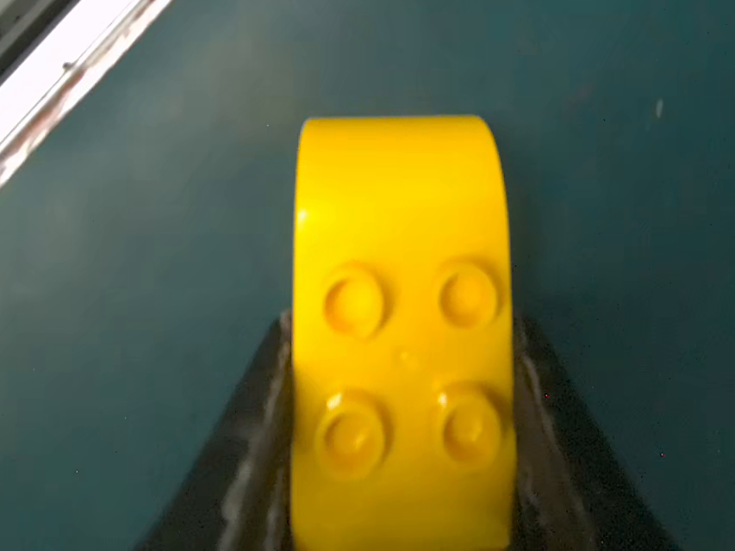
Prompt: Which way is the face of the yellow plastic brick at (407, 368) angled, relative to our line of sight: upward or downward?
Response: Down.

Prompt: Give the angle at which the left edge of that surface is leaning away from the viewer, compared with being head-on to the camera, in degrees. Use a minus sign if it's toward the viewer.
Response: -6

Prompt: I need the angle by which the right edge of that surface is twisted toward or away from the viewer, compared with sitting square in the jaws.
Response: 4° away.

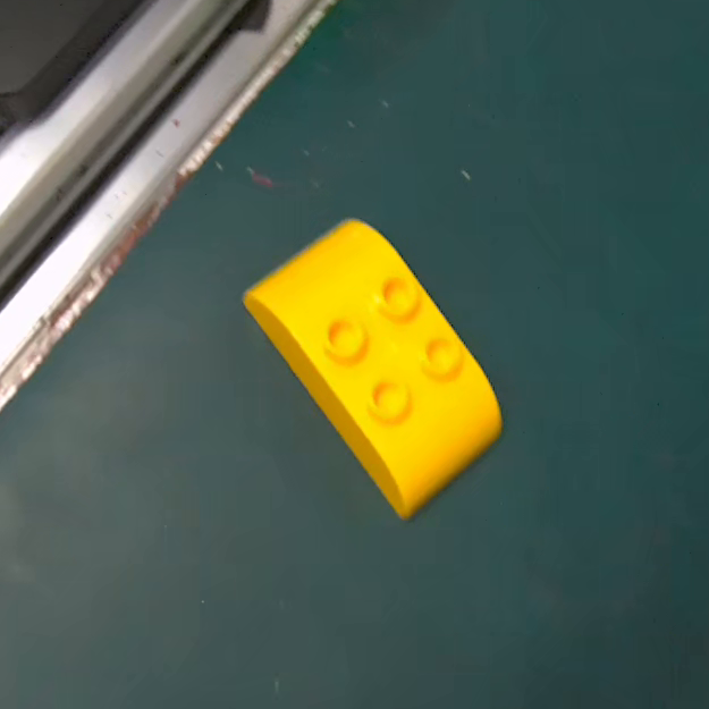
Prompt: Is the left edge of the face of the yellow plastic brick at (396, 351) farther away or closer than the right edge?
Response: Closer.

